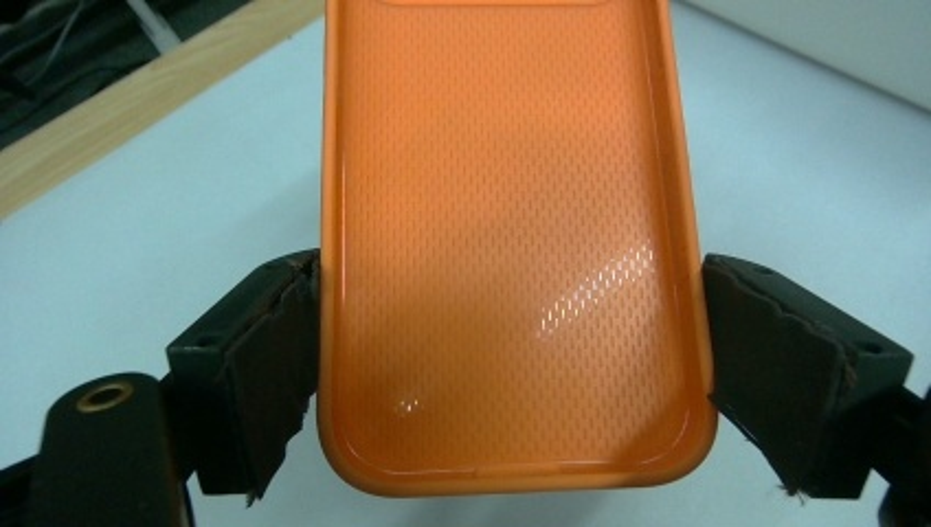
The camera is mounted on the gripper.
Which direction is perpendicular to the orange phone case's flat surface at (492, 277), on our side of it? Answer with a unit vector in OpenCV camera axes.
[0.01, -0.17, -0.98]
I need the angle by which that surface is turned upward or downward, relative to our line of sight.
Upward by 8°
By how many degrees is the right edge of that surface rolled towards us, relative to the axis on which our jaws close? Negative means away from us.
-1
